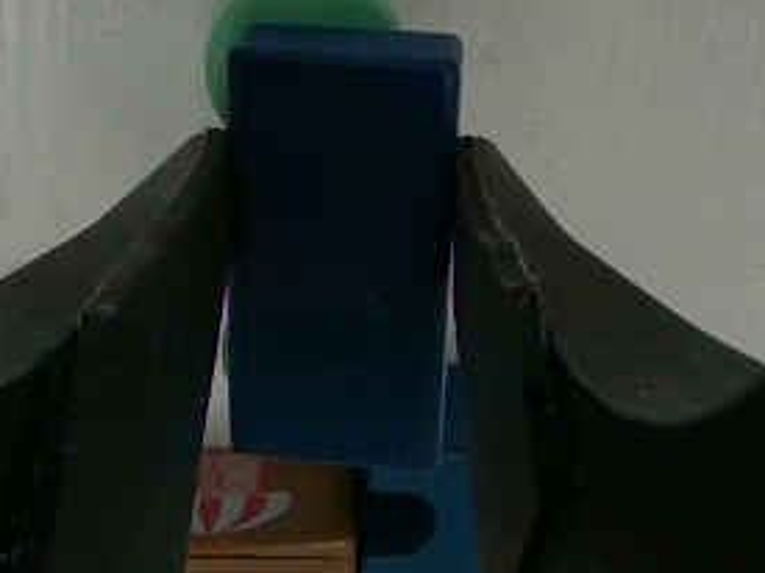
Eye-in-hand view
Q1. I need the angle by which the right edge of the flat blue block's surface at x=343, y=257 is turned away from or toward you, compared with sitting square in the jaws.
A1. Toward by 4°

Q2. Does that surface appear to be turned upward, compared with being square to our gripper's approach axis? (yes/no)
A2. Yes

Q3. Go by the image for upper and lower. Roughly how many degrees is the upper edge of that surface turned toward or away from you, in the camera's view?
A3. Toward by 28°

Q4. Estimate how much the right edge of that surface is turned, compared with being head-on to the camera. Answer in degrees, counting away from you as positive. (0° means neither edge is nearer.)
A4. -7

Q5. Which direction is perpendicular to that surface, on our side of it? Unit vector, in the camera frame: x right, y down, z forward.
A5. x=-0.08, y=0.48, z=-0.87

